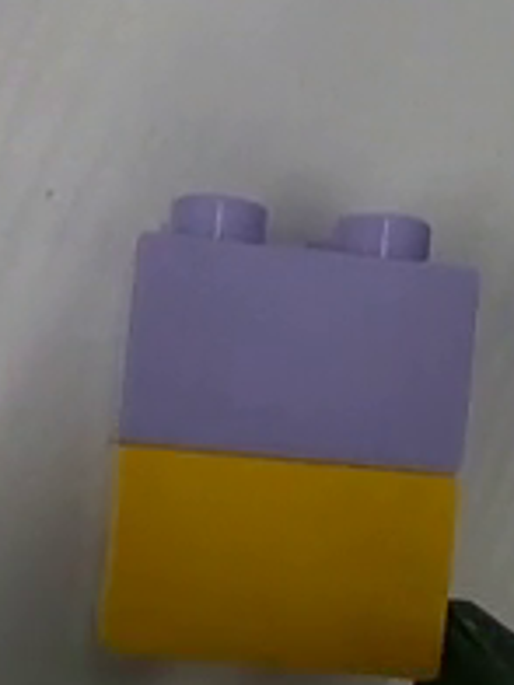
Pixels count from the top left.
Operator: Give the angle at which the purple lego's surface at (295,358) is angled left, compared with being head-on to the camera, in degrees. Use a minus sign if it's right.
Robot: -7
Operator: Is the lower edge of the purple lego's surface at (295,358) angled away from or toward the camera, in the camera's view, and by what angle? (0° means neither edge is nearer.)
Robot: Toward the camera by 4 degrees
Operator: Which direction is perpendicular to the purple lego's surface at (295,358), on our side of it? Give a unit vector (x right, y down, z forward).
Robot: [0.09, -0.08, -0.99]
